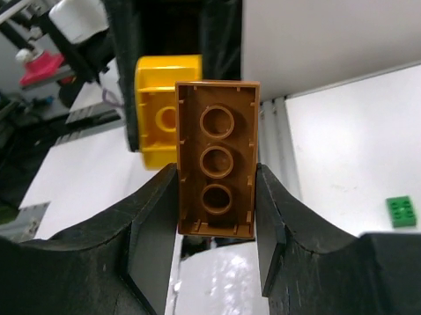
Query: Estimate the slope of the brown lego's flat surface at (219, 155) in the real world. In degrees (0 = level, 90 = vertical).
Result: 59 deg
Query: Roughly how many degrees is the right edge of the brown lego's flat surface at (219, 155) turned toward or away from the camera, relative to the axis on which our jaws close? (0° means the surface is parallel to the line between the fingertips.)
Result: toward by 5 deg
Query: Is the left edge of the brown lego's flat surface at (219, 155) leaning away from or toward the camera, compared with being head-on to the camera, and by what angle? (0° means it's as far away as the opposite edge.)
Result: away by 8 deg
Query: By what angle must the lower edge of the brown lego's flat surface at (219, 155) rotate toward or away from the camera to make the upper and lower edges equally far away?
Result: turn it toward the camera by 15 deg
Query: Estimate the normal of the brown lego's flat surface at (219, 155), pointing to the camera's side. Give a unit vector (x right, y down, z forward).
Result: [-0.15, 0.27, -0.95]
